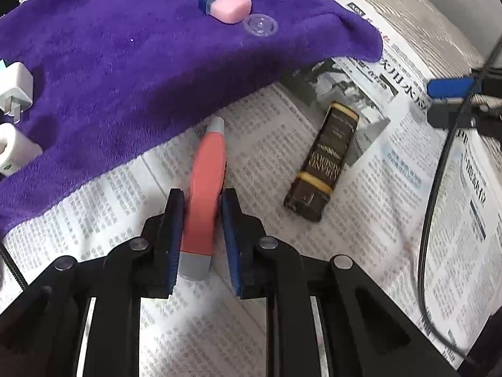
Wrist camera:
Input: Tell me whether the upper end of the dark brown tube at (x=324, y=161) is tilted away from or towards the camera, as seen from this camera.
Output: Away
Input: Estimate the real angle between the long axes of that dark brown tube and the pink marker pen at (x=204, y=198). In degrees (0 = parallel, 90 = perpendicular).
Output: 27 degrees
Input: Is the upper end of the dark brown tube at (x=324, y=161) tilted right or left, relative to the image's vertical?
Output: Right
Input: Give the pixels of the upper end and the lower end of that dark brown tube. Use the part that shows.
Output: (x=347, y=105) and (x=297, y=215)
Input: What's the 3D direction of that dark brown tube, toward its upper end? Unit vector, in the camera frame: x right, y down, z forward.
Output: (0.52, -0.80, 0.30)
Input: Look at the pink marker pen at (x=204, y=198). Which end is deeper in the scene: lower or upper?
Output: Upper
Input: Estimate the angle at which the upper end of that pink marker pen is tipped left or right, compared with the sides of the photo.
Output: Right by 9 degrees
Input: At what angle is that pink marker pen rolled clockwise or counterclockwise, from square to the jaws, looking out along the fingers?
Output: Clockwise by 12 degrees
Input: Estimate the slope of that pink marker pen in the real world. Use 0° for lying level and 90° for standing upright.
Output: 2 degrees
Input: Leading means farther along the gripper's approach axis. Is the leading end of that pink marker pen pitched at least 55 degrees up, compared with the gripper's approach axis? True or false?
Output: False
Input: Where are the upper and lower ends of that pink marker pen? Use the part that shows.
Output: (x=216, y=116) and (x=190, y=280)
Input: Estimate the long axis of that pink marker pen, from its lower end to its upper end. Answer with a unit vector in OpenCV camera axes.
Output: (0.07, -0.95, 0.30)
